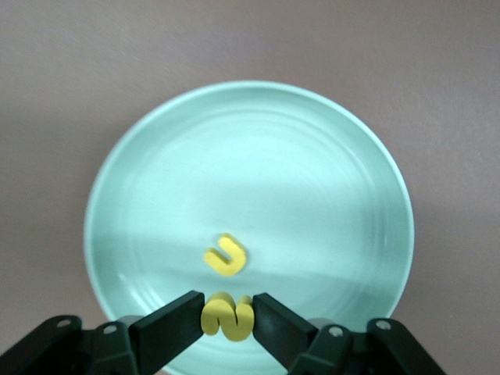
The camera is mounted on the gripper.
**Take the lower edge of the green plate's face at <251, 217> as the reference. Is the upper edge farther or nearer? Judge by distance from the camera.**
Nearer.

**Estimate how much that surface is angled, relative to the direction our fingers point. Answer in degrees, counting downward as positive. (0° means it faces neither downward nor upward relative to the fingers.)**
4

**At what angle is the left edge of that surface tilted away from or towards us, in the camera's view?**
0°.

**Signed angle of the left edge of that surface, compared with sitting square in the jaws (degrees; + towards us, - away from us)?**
0

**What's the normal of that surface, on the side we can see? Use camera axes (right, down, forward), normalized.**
[0.00, 0.17, -0.98]

